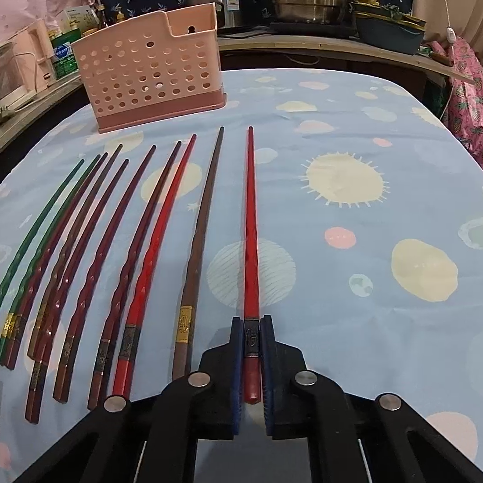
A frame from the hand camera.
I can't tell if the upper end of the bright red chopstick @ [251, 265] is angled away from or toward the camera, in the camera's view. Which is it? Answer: Away.
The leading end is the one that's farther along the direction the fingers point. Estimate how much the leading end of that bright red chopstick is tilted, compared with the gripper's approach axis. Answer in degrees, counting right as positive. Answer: -1
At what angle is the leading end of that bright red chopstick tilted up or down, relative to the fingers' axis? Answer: 36° up.
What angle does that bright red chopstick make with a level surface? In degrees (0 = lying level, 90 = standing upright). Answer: 2°.
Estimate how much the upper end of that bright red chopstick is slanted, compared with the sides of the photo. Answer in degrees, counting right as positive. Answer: -1
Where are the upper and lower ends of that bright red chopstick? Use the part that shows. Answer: [250, 127] and [252, 403]
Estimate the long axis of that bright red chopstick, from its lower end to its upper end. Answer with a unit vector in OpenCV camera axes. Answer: x=0.02, y=-0.73, z=0.68
